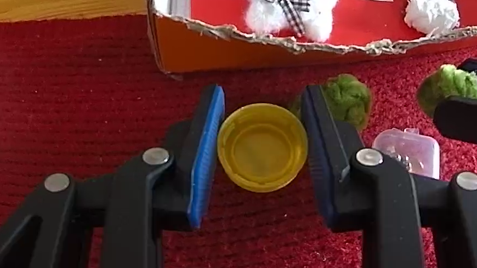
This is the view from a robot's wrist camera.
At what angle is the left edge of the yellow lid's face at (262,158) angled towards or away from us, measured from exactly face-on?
0 degrees
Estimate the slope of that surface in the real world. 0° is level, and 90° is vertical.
16 degrees
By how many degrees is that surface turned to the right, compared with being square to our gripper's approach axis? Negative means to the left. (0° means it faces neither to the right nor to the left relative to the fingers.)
-1
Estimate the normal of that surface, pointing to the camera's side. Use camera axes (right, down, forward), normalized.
x=-0.06, y=-0.14, z=-0.99
